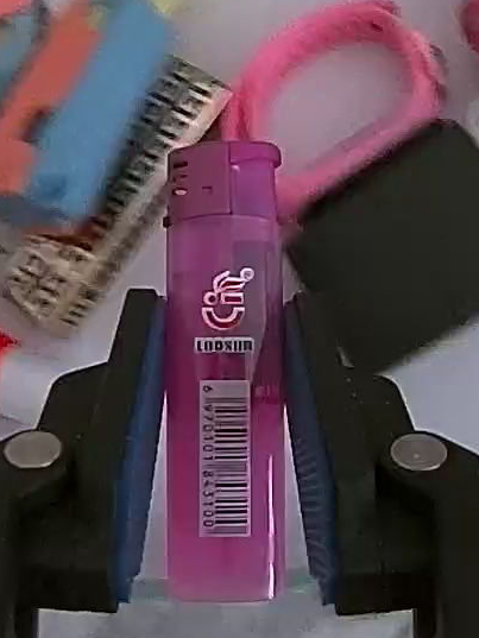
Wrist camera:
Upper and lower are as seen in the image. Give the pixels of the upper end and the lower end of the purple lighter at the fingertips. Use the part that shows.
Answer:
214,125 and 235,602
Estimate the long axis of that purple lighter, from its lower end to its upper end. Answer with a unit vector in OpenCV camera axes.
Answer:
[-0.05, -1.00, 0.09]
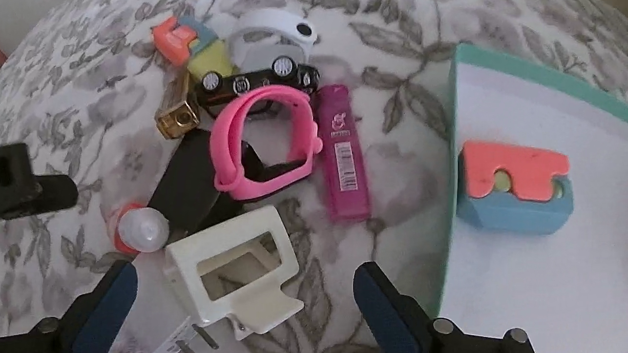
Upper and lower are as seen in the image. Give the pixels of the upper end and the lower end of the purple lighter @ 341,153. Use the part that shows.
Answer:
329,84 and 350,222
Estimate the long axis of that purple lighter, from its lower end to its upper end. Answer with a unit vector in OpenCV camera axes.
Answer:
[-0.08, -0.90, 0.44]
